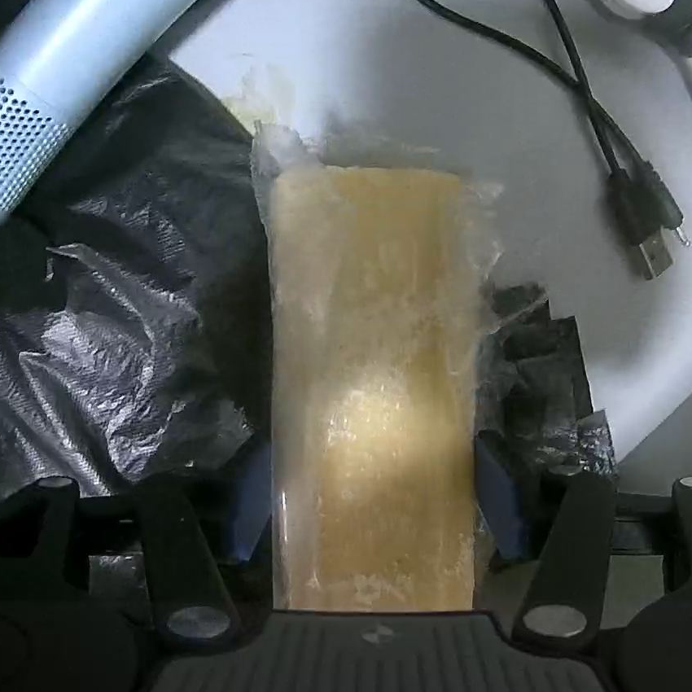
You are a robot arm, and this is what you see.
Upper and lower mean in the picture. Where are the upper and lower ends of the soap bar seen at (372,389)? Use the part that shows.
(366,164) and (379,613)

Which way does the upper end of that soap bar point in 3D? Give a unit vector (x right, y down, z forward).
(-0.02, -0.99, 0.11)

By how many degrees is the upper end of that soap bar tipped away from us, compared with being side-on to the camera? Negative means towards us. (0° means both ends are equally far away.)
2

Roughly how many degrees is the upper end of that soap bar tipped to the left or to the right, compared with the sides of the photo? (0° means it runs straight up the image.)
2 degrees left

